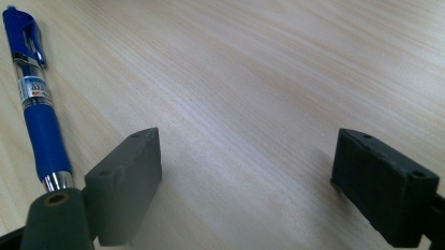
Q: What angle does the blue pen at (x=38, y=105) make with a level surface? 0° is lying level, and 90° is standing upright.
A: 1 deg
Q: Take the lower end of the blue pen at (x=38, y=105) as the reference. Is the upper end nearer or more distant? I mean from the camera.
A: more distant
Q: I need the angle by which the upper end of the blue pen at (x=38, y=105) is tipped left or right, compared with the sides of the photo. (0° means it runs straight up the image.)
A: 13 deg left
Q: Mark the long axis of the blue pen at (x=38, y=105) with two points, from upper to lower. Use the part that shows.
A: (x=15, y=7) and (x=57, y=190)
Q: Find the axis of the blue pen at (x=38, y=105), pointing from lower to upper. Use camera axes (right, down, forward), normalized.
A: [-0.48, -0.77, 0.43]
